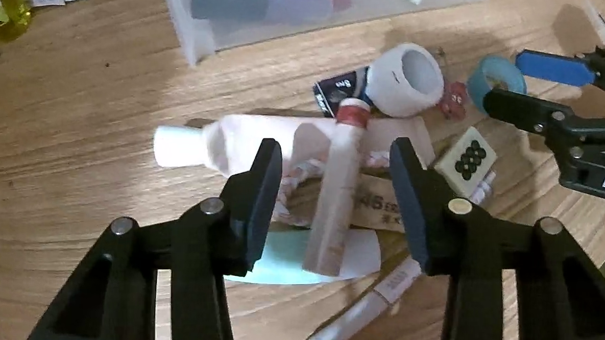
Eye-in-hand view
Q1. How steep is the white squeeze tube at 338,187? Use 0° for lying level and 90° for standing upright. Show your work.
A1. Ends: lower 320,274; upper 355,98
Axis, upper to lower (right, down, forward): (-0.24, 0.90, -0.36)
Up: (0.03, -0.32, -0.95)
Result: 3°

